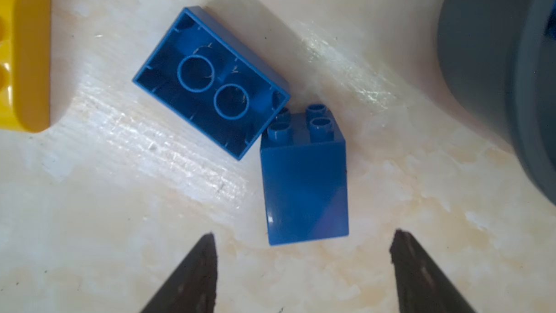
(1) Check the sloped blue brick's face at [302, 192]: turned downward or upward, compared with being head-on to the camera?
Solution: down
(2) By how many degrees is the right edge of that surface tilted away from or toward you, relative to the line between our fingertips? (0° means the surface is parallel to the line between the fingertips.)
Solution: away by 4°
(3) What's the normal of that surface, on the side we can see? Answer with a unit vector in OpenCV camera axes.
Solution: (0.01, 0.45, -0.89)
